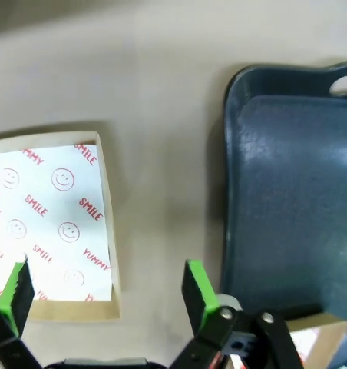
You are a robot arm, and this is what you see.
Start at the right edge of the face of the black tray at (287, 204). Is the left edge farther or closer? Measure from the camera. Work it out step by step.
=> Normal (right, down, forward): (0.12, 0.24, -0.96)
Result: closer
